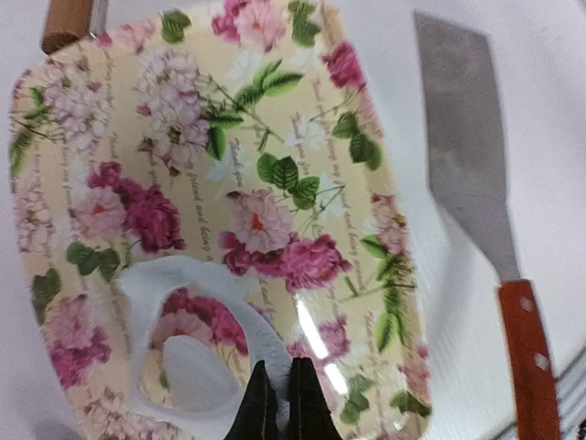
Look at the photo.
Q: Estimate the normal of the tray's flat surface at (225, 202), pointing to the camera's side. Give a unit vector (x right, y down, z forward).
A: (0.11, -0.03, -0.99)
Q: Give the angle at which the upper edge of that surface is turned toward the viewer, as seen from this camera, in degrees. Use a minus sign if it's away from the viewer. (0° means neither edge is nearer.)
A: -5
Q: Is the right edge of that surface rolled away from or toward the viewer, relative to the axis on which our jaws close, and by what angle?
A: Away from the viewer by 5 deg.
